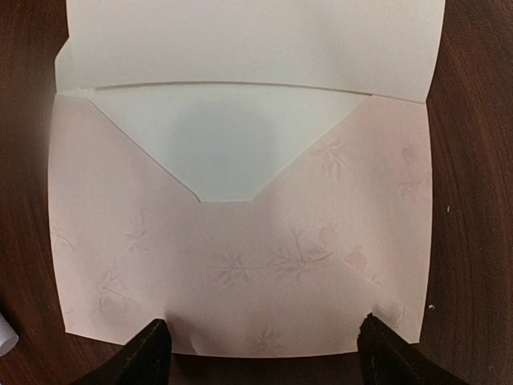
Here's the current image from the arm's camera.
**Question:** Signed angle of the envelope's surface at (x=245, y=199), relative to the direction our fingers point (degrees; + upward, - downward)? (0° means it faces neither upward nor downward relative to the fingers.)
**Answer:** 24

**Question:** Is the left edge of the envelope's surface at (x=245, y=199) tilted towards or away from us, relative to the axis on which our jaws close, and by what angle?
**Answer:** 0 degrees

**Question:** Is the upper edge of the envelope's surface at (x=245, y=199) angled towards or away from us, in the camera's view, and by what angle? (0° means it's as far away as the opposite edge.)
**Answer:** 1 degree towards

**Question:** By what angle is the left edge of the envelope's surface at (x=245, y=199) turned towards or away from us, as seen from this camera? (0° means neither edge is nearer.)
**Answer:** 4 degrees away

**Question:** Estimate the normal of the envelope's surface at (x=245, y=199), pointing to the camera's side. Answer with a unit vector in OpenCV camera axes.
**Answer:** [-0.03, 0.00, -1.00]

